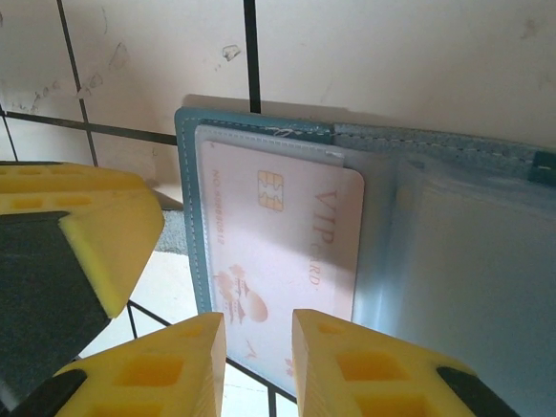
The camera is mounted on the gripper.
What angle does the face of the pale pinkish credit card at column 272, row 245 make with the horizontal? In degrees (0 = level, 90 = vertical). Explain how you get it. Normal (right, down, forward): [-0.55, 0.36, -0.75]
Up: [-0.56, 0.37, -0.74]
Result: 1°.
